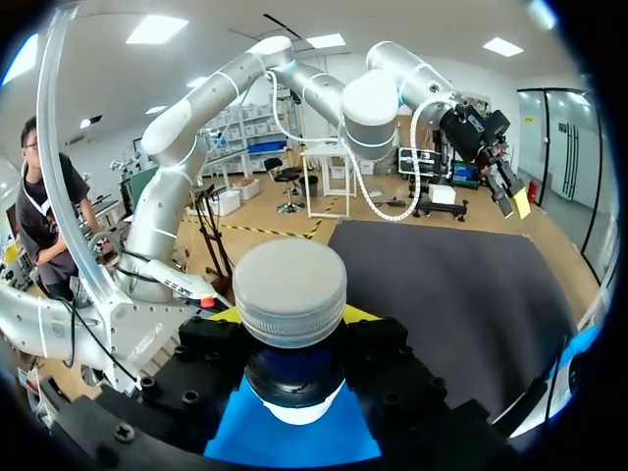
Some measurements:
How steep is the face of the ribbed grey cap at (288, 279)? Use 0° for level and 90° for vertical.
13 deg
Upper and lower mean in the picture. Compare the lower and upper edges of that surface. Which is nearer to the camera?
Lower
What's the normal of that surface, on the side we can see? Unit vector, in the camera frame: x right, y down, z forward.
(0.05, -0.72, -0.70)
